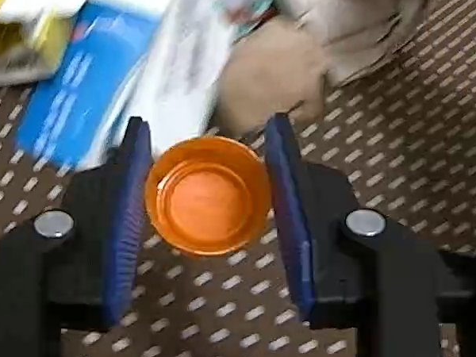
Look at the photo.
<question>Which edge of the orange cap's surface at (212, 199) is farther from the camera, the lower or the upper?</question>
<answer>The upper edge</answer>
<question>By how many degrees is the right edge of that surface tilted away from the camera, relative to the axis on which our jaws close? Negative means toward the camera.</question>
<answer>4</answer>
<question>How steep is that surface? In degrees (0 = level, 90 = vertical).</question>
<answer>13 deg</answer>
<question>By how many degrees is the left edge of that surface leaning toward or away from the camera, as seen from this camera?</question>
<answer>6 deg toward the camera</answer>
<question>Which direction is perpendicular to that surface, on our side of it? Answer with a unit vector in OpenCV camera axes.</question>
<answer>[0.14, -0.23, -0.96]</answer>
